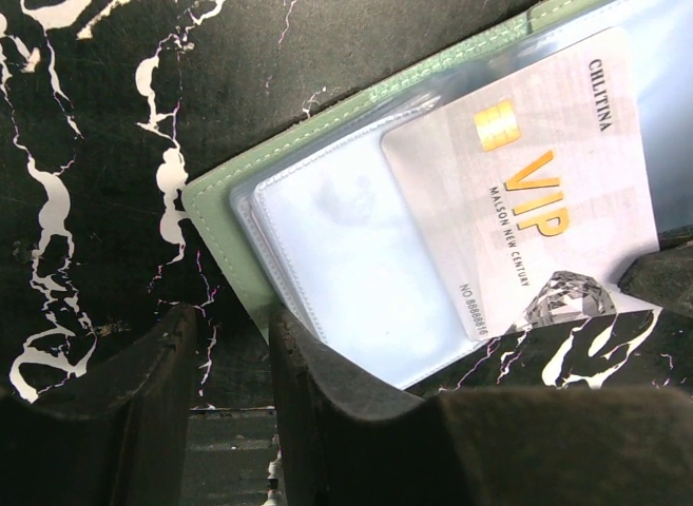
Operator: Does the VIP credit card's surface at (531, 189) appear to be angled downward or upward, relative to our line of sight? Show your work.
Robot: Normal (right, down, forward): x=0.09, y=0.56, z=-0.82
Result: down
